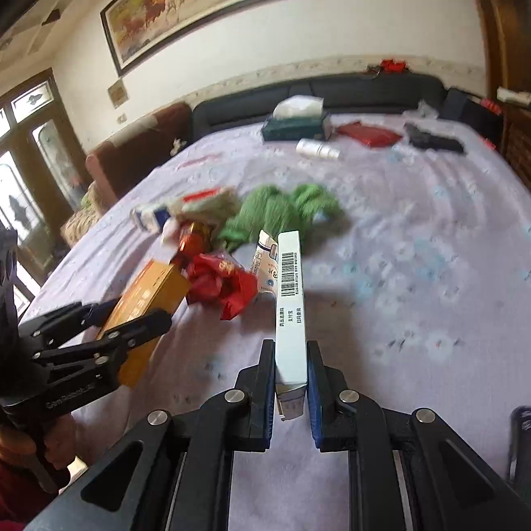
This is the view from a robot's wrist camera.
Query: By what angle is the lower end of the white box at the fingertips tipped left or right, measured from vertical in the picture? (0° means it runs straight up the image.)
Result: 1° right
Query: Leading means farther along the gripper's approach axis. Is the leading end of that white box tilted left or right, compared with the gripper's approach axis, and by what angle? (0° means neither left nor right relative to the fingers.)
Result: 0°
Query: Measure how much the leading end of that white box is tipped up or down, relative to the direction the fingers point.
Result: 33° up
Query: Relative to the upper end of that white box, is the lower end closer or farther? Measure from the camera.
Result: Closer
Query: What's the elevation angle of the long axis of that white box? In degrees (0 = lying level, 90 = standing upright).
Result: 2°
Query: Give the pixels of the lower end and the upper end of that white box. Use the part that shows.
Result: (291, 420) and (289, 231)
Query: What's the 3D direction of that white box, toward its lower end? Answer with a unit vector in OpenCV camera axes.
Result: x=-0.06, y=0.69, z=-0.72
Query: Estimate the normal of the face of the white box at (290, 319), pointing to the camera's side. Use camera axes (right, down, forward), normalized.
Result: x=-0.16, y=-0.73, z=-0.66
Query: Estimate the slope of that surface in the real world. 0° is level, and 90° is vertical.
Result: 7°
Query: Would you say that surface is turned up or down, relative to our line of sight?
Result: Up
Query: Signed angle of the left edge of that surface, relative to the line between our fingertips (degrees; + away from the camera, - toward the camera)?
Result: 6
